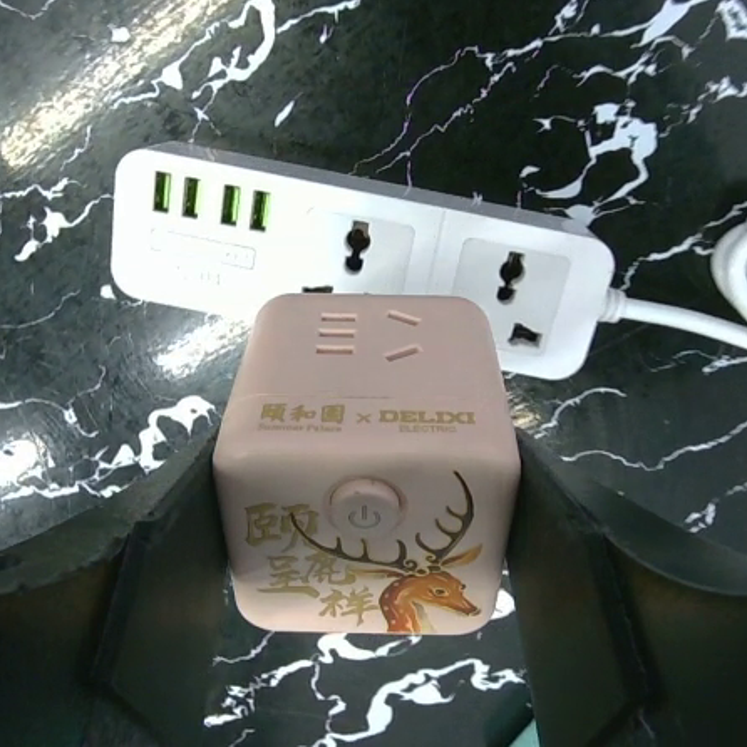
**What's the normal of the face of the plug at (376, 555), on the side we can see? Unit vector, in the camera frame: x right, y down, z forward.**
x=-0.01, y=0.48, z=-0.88

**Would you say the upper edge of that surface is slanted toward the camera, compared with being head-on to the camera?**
yes

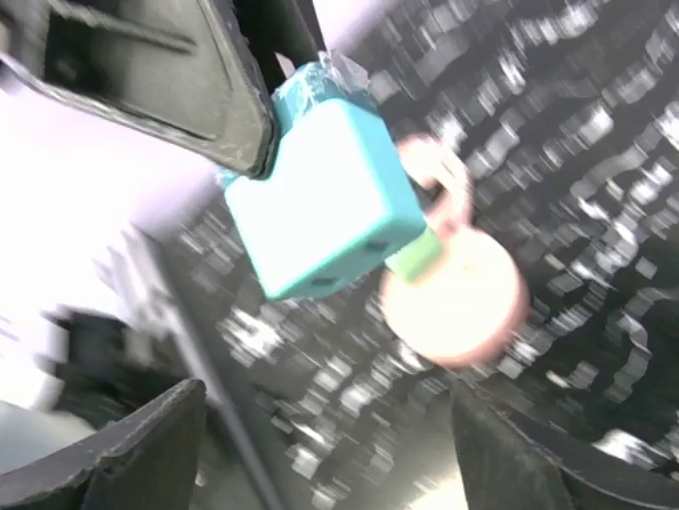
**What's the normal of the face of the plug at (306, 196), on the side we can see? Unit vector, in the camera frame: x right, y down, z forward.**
x=-0.55, y=-0.03, z=-0.84

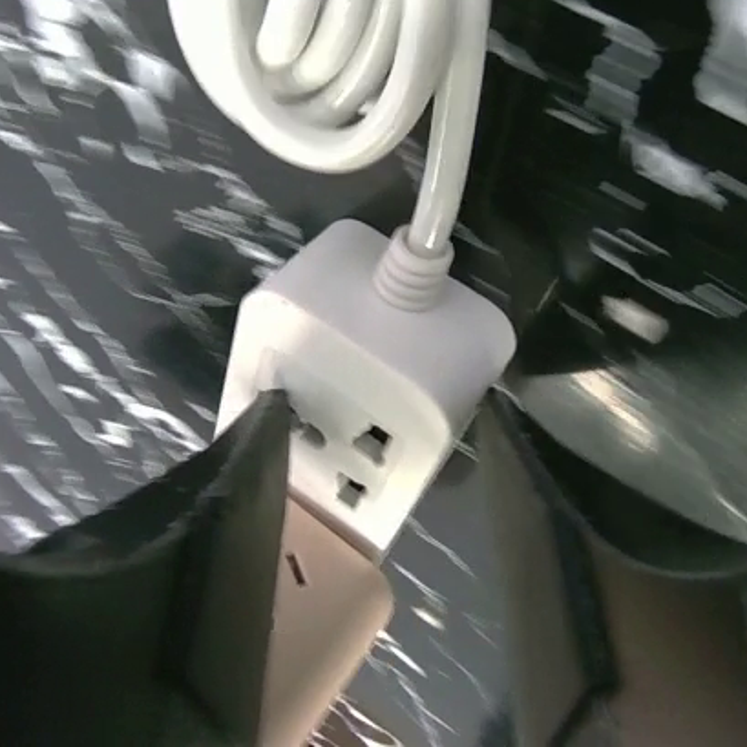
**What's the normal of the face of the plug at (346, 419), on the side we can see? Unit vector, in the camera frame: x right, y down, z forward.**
x=-0.52, y=0.46, z=-0.72

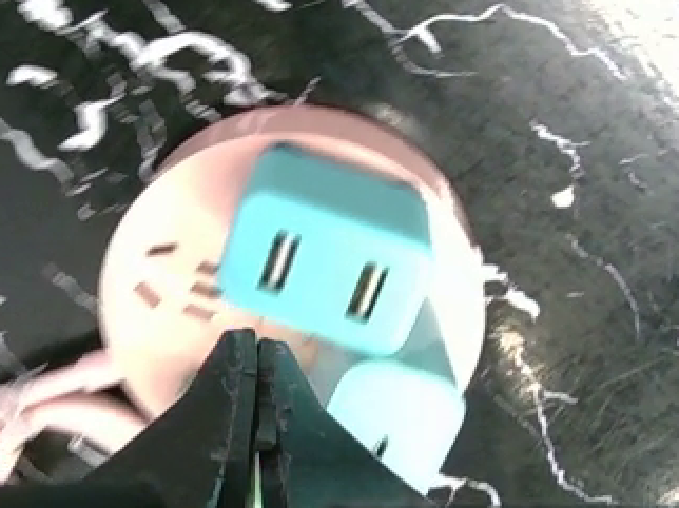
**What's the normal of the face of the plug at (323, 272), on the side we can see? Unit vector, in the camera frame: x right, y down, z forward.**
x=-0.01, y=0.32, z=-0.95

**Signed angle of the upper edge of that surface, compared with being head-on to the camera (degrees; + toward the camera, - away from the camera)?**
20

